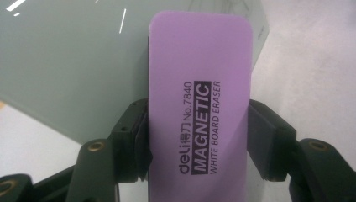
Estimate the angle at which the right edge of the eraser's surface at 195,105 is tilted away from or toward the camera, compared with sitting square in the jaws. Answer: Away from the camera by 6 deg
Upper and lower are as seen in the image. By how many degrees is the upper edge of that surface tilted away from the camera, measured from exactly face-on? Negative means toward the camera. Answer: 0
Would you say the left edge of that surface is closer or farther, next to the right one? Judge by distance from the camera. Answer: Closer
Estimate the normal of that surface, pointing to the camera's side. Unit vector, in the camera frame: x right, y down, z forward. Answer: (0.10, -0.02, -0.99)
